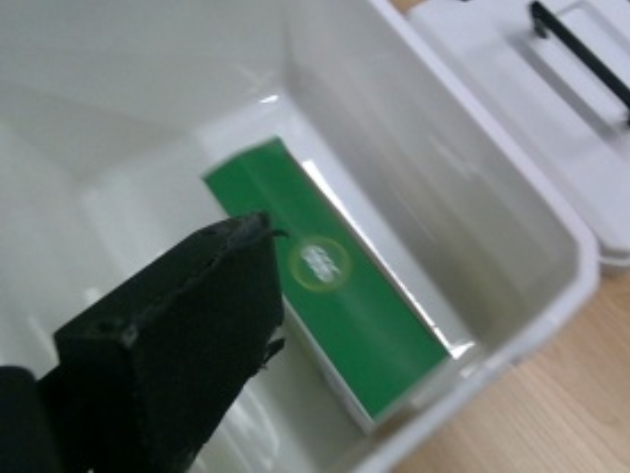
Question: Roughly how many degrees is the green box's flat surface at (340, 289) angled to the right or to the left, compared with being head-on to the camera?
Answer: to the left by 7 deg

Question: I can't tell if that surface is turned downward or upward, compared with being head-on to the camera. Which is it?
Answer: upward

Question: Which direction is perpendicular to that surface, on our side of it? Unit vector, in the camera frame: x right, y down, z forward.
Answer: (-0.16, -0.35, -0.92)

